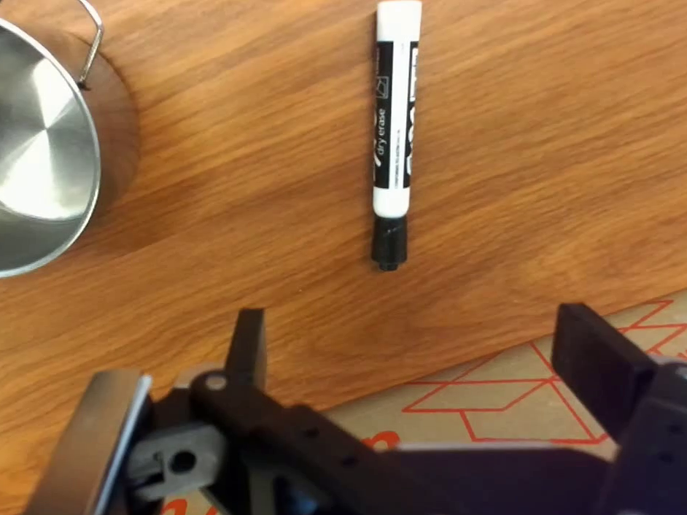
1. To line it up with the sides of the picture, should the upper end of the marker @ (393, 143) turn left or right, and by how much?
turn it left by 2 deg
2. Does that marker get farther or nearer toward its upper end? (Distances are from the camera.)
nearer
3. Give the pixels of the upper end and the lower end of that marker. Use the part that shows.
(398, 0) and (389, 271)
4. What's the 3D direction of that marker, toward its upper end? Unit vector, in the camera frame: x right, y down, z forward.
[0.00, -0.94, -0.34]
